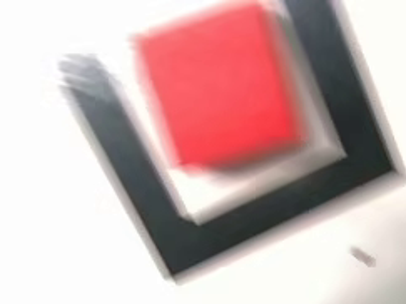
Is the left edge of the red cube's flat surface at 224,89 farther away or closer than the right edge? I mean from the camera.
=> Farther away.
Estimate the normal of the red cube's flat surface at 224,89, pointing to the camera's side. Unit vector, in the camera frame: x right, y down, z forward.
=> [-0.19, 0.06, -0.98]
